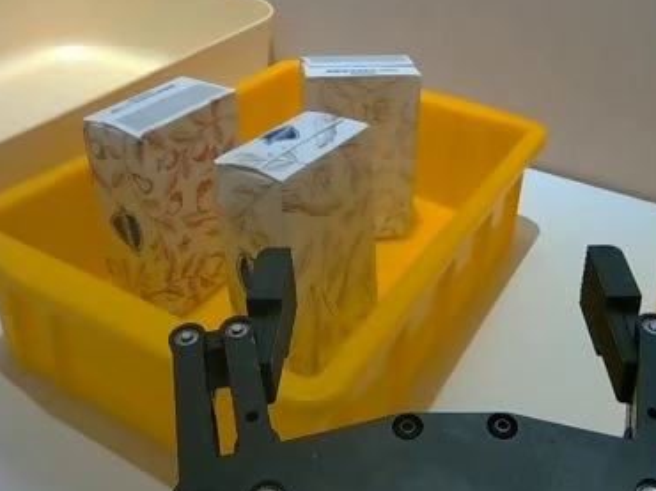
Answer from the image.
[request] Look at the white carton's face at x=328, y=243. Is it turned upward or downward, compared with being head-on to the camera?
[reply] down
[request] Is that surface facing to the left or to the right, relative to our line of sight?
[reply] right
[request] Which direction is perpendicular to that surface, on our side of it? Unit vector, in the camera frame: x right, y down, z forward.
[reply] x=0.81, y=0.26, z=-0.52
